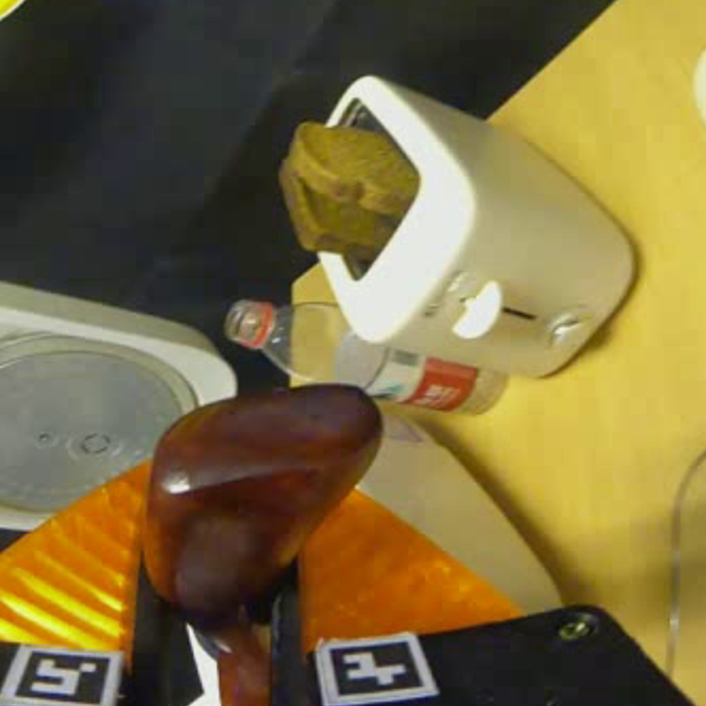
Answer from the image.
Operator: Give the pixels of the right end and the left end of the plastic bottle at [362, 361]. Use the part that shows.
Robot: [496, 405] and [229, 314]
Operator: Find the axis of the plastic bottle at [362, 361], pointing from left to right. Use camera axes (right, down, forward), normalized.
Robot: (0.82, 0.34, 0.46)
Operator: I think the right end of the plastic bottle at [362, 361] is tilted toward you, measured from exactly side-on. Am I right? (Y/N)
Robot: N
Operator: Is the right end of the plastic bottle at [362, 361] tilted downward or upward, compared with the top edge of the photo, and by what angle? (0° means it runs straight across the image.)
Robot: 19° down
